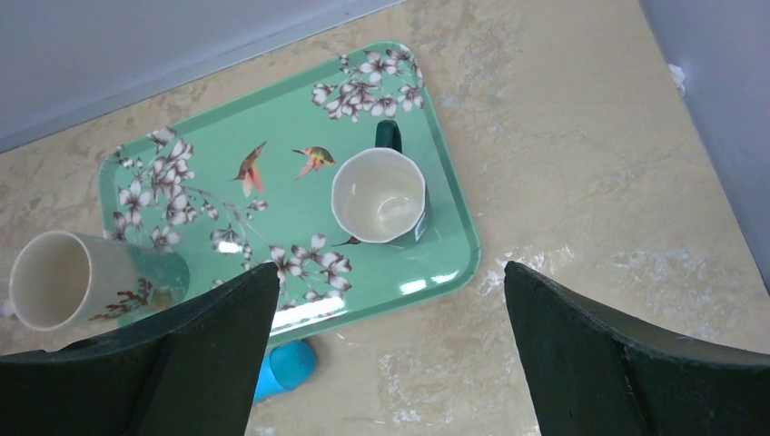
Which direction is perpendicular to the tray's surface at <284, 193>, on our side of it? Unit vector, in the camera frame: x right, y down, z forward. x=-0.21, y=-0.16, z=-0.96
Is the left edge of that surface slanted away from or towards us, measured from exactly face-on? away
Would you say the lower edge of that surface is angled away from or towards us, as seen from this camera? towards
